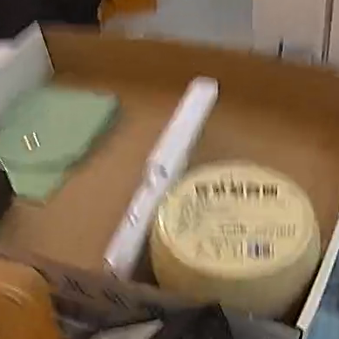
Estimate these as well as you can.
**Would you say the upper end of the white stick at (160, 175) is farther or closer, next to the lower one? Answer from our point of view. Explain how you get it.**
Ends: upper (209, 78); lower (112, 273)
Axis, lower to upper (right, down, forward): x=0.32, y=-0.66, z=0.68
Result: farther

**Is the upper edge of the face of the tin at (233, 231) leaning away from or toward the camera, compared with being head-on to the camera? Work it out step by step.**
Normal (right, down, forward): x=-0.08, y=-0.75, z=-0.65
Result: away

